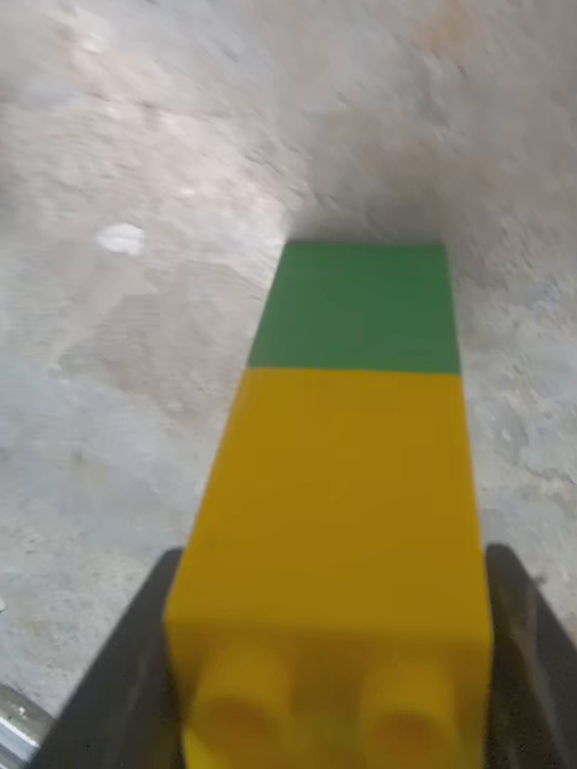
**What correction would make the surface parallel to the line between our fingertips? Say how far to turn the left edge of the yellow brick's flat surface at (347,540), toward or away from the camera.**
0 deg

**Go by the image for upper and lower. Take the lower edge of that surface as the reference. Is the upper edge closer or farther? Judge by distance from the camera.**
farther

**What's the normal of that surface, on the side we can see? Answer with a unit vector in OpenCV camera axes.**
x=-0.03, y=-0.78, z=-0.62

